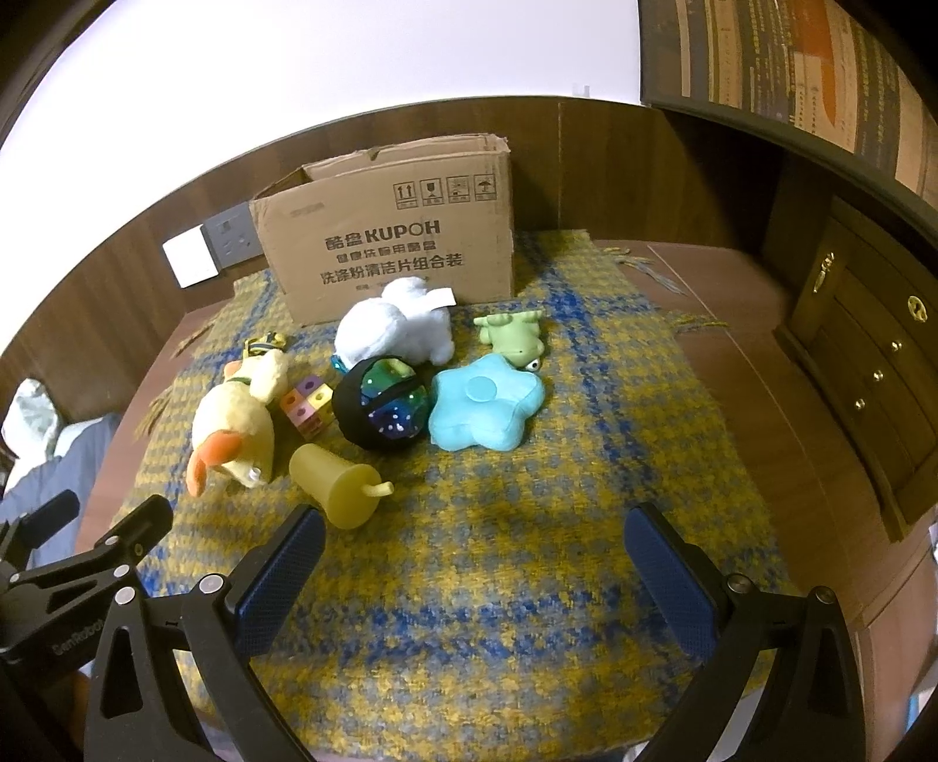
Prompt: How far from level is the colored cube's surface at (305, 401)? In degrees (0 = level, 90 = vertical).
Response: 2 deg

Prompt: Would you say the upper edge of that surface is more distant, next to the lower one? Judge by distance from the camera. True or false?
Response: true

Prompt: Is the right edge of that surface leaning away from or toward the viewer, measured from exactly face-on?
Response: toward the viewer

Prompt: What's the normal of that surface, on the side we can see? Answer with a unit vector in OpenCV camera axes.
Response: [-0.13, -0.69, -0.72]

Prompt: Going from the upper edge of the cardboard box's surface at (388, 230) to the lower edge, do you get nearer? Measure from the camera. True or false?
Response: false

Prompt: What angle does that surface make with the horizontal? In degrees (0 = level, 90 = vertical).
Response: 89 deg

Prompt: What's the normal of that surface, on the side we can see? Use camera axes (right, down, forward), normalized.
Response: [0.03, 0.72, -0.69]

